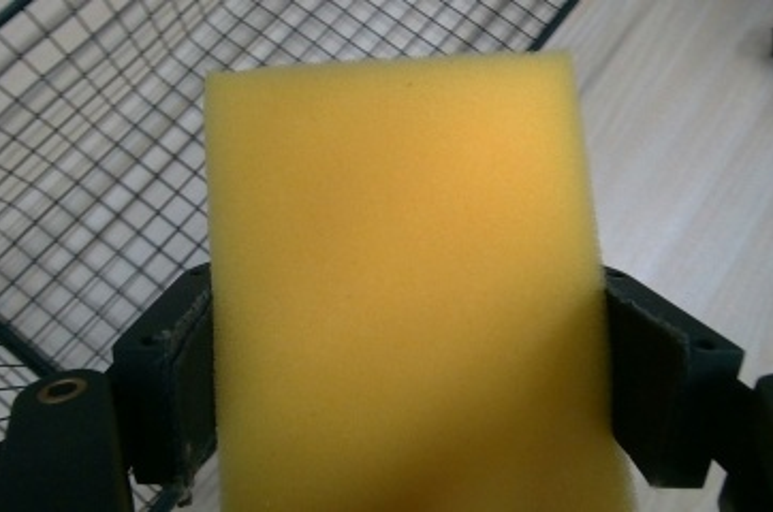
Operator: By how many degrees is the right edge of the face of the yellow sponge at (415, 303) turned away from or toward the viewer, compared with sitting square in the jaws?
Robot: away by 2 degrees
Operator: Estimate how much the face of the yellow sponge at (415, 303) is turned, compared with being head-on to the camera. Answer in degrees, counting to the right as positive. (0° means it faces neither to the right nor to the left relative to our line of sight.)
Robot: 9
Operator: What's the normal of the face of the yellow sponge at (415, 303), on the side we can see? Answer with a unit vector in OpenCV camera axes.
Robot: (0.10, -0.05, -0.99)
